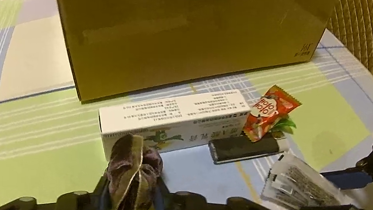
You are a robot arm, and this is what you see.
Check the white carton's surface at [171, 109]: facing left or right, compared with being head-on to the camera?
right

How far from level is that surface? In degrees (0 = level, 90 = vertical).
0°

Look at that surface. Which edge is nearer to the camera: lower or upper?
lower

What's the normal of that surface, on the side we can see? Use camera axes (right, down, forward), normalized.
(0.17, -0.65, -0.74)

